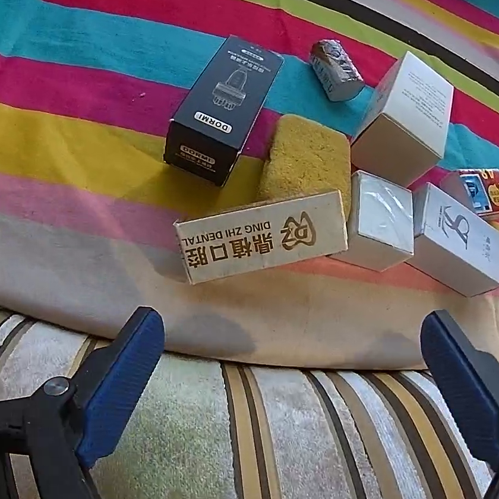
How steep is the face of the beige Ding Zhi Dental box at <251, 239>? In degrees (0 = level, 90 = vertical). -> 38°
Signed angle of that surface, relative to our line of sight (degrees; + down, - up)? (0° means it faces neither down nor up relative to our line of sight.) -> 16
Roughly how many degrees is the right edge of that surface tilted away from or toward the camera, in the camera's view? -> Away by 4°
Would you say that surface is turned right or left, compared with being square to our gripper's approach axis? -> Right
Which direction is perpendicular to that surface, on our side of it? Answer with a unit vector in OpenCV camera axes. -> [0.06, 0.30, -0.95]
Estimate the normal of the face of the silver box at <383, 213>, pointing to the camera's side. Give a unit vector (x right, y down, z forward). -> [0.30, -0.33, -0.90]
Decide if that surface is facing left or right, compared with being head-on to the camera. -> Right
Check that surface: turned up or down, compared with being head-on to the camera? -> Up
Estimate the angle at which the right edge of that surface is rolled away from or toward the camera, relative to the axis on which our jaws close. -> Away by 23°
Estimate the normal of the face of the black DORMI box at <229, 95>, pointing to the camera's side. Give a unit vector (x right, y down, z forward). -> [0.28, -0.31, -0.91]
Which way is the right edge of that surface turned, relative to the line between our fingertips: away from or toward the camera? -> Away
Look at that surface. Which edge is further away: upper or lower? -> Upper
